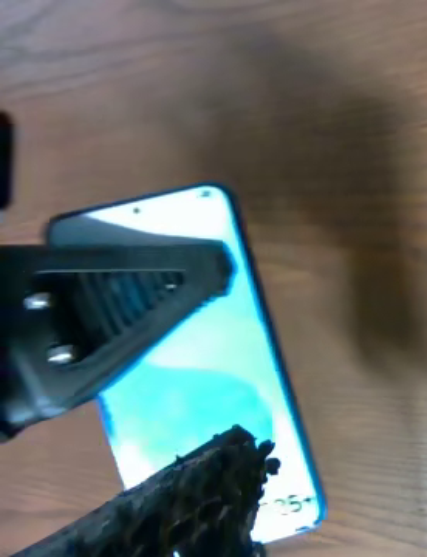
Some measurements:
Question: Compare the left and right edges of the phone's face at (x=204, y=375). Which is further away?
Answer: Left.

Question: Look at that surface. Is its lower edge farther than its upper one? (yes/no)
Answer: Yes.

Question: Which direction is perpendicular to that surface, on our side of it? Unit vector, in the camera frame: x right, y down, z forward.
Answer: (-0.43, 0.08, -0.90)

